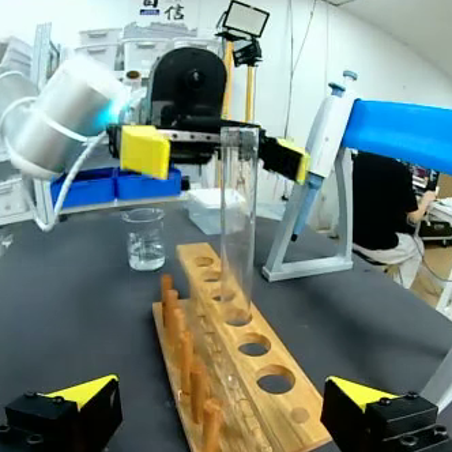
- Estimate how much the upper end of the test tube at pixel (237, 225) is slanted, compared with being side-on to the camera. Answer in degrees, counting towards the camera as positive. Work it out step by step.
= Ends: upper (240, 127); lower (233, 324)
Axis, lower to upper (right, down, forward): (0.02, -0.95, -0.32)
Result: 21
